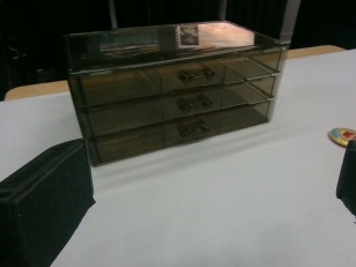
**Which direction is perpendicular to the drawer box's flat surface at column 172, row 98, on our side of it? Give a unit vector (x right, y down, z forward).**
[0.35, 0.50, -0.79]

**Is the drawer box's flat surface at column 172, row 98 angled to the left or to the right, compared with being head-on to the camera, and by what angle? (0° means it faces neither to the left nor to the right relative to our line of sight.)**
Right by 21°

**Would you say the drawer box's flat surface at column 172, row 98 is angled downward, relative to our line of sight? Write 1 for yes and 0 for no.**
1

